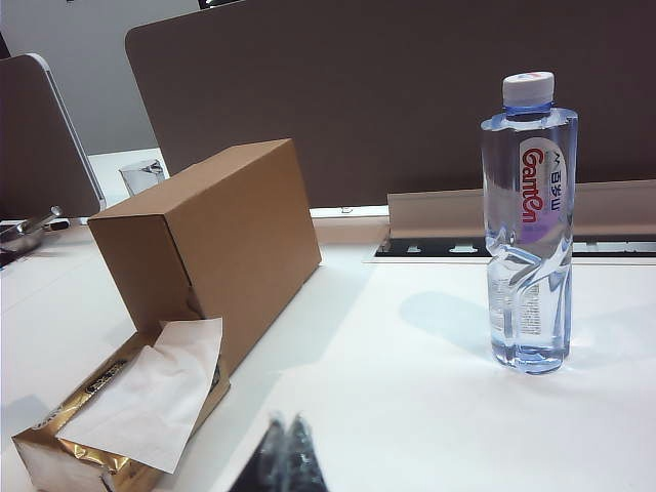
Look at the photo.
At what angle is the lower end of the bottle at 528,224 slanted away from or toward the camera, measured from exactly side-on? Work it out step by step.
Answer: Ends: lower 532,373; upper 524,73
Axis, upper to lower (right, down, forward): [0.21, 0.88, 0.44]
Result: away from the camera by 29 degrees
